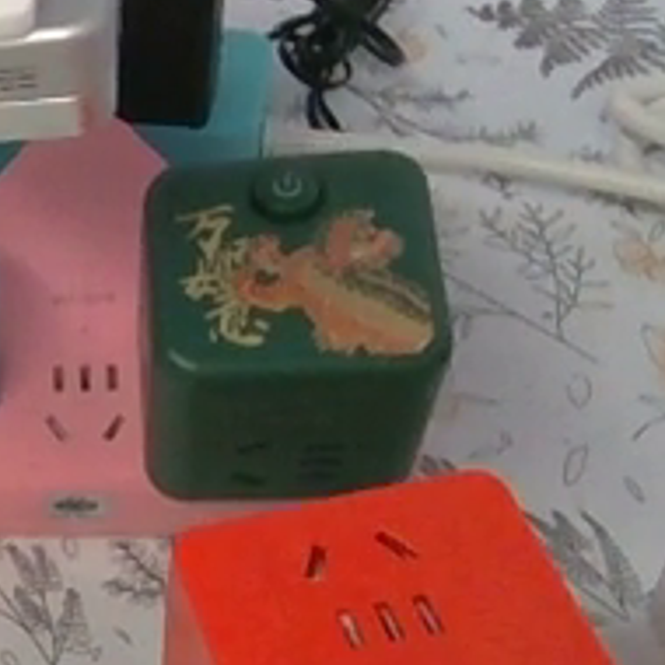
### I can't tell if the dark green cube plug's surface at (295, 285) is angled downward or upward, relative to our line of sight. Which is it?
up

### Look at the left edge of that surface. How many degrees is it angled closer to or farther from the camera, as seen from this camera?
5 deg closer

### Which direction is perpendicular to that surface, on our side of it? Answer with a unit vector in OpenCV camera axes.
(0.10, -0.54, -0.84)

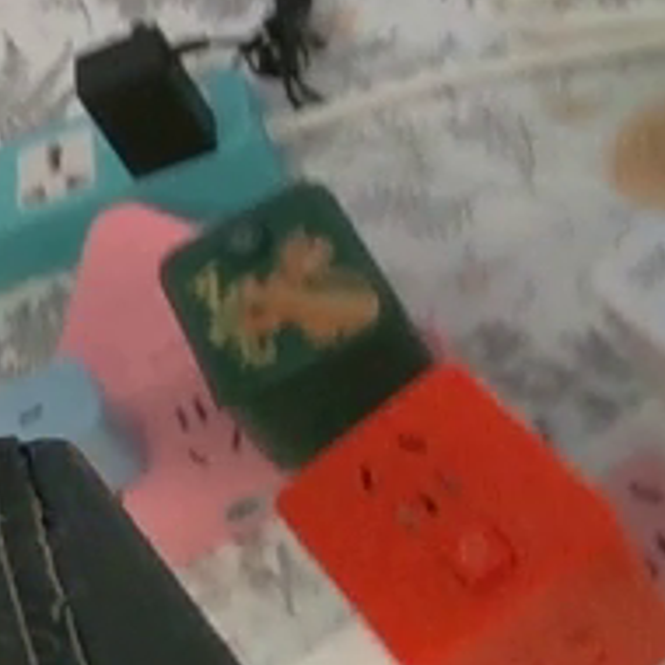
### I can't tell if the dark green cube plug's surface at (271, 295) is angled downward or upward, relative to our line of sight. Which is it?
up

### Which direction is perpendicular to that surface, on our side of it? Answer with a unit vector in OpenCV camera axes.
(-0.28, -0.42, -0.86)

